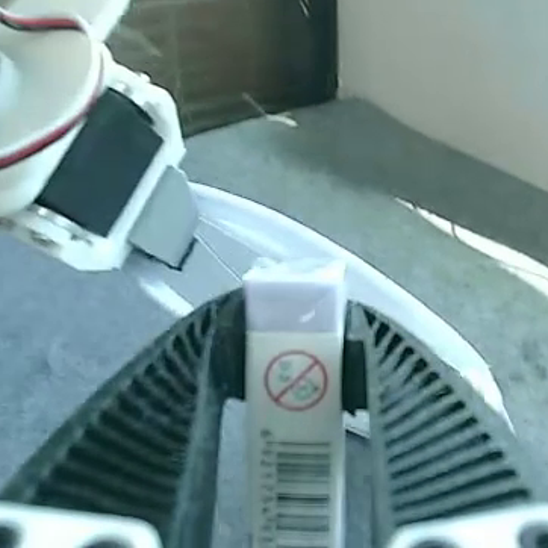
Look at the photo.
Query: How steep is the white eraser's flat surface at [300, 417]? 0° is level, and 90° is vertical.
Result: 67 degrees
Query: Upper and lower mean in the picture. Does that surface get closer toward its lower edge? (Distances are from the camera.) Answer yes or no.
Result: no
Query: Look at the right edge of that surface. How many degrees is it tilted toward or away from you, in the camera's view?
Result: toward me by 4 degrees
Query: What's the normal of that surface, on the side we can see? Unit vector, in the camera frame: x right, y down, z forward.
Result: [-0.11, 0.25, -0.96]
